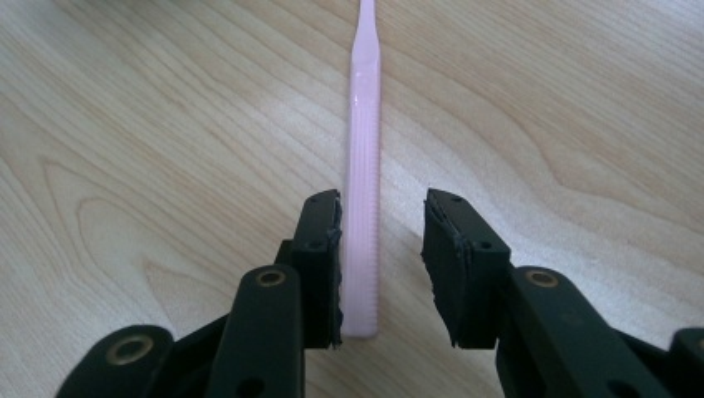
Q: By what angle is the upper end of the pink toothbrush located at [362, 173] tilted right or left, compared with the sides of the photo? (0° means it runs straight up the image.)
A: right by 2°
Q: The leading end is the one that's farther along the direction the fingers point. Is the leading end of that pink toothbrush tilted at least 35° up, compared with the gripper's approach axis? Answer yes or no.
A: yes
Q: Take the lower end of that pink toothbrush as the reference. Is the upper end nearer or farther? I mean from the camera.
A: farther
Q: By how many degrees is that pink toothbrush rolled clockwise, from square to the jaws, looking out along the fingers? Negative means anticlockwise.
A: 2
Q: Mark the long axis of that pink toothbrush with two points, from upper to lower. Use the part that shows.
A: [368, 0] and [357, 337]
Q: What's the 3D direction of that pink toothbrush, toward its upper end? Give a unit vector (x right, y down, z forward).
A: [0.04, -0.97, 0.23]
